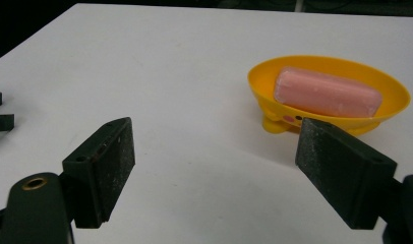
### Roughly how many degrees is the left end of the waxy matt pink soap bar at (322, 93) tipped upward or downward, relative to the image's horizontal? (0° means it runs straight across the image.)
13° up

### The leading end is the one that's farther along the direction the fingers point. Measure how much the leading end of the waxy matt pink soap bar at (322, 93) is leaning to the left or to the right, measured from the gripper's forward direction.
71° left

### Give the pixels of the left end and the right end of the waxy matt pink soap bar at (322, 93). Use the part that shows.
(275, 83) and (379, 106)

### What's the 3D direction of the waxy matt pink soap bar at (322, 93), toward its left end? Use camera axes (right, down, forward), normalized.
[-0.94, -0.27, 0.20]

